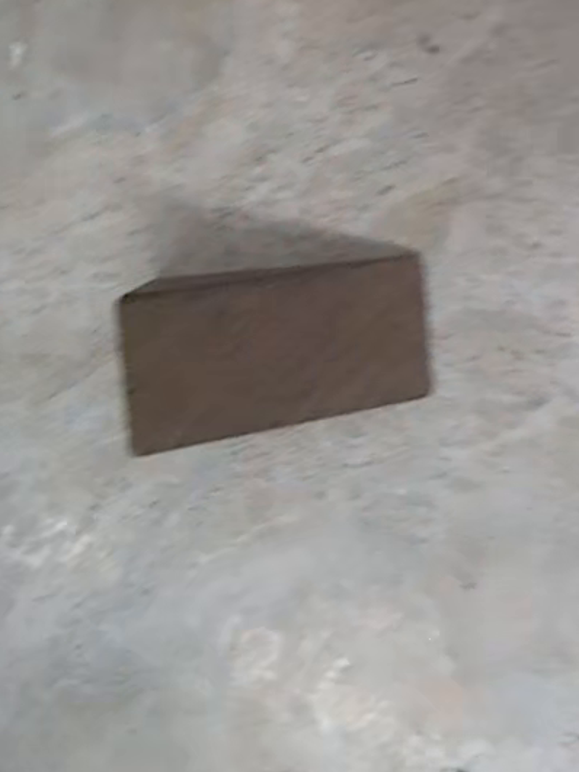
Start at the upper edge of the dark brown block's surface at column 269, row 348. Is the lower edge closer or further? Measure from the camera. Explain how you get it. Normal (right, down, forward): x=0.26, y=0.21, z=-0.94
Result: further
